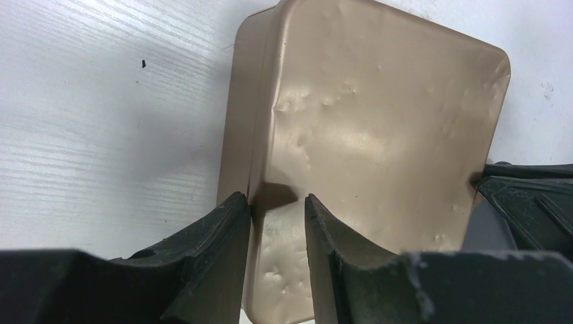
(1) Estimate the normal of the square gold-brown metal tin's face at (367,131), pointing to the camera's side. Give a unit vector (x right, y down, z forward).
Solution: x=0.43, y=0.22, z=-0.88
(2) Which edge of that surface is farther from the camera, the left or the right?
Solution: Right
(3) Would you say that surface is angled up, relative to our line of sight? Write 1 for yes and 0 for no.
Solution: 0
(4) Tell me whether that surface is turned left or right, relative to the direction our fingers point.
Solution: Right
